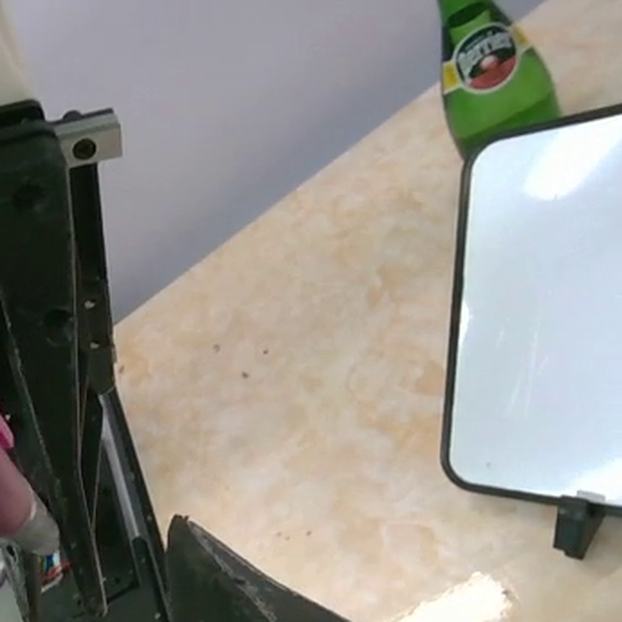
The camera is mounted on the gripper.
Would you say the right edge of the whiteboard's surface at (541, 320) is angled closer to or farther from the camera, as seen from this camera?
Closer
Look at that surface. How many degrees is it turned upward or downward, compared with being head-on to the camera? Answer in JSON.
{"direction": "up", "degrees": 2}
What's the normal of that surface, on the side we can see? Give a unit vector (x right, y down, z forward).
(-0.56, -0.04, -0.83)
